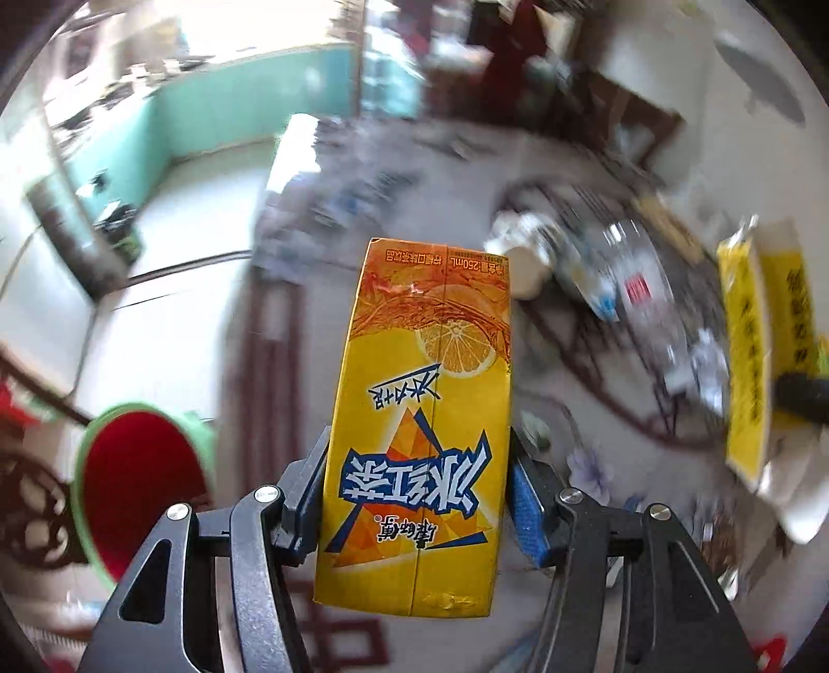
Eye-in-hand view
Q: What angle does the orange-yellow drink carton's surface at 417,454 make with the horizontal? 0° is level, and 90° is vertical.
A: 7°.
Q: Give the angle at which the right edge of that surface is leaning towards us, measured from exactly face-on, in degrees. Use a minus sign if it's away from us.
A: -2
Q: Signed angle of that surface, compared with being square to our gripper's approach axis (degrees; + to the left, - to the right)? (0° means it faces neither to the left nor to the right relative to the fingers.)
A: -1
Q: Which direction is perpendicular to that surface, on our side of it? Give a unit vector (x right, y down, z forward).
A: (0.03, -0.45, -0.89)
